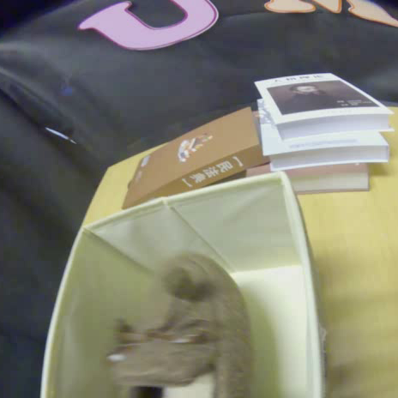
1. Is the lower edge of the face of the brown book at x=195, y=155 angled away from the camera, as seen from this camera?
No.
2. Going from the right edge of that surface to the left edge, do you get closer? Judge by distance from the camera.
No.
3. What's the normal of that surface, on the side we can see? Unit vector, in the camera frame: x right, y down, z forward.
(-0.60, -0.61, -0.52)
